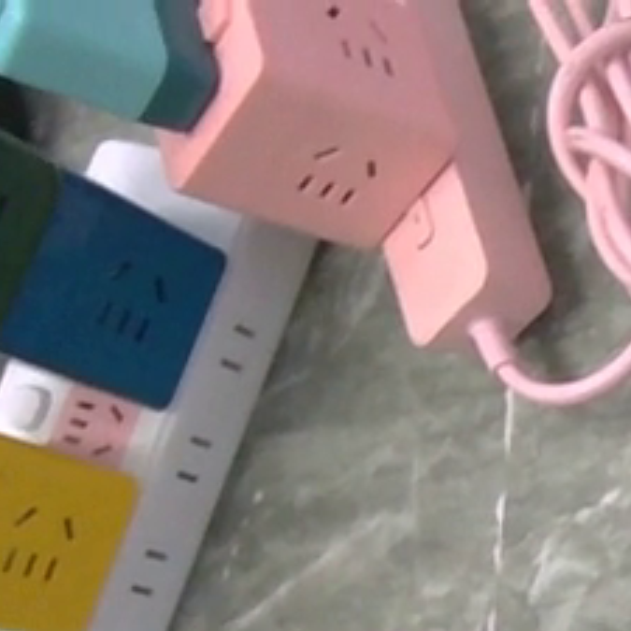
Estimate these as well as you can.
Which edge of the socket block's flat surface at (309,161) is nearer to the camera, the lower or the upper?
upper
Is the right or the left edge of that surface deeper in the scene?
right
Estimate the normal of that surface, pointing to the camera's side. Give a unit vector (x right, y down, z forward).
(0.17, 0.74, -0.65)
